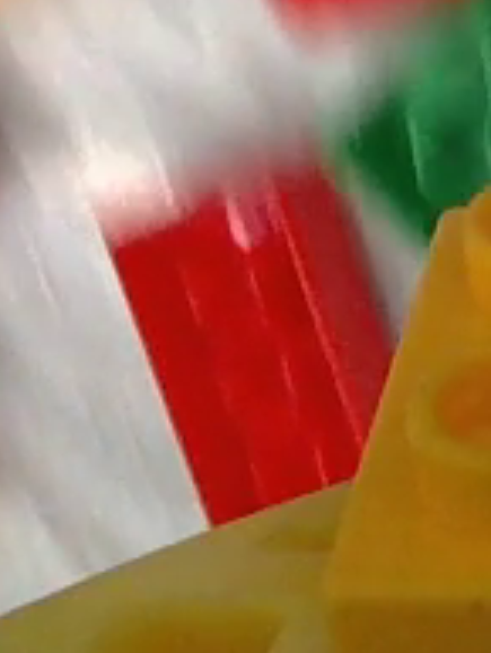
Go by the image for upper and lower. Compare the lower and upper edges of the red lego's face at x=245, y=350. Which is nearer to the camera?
the upper edge

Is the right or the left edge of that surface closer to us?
the right edge

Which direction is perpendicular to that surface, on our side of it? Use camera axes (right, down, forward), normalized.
x=-0.35, y=0.35, z=-0.87

